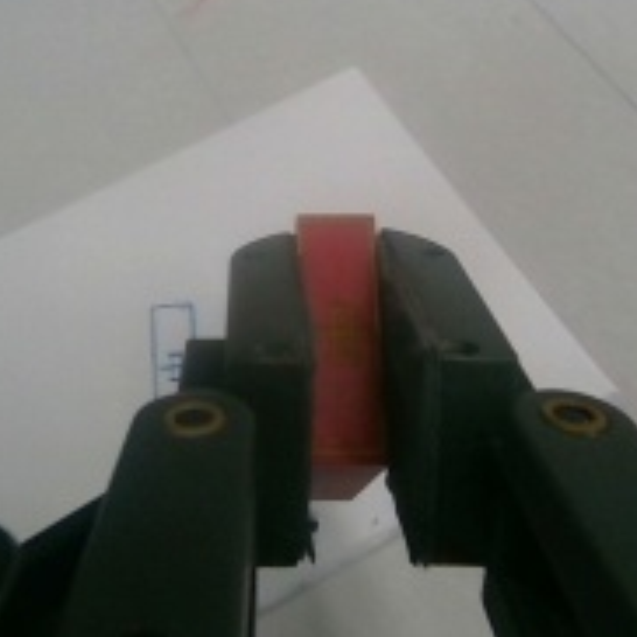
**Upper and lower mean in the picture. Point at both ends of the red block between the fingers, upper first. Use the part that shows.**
column 336, row 213 and column 354, row 498

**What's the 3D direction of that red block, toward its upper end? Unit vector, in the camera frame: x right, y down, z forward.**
x=-0.04, y=-0.90, z=0.44

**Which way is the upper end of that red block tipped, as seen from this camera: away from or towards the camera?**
away from the camera

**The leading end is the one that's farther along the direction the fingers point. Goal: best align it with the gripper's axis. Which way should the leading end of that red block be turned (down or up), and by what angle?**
turn it down by 41°

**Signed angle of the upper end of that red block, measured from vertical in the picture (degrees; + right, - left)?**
-4

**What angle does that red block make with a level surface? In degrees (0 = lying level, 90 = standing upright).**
3°

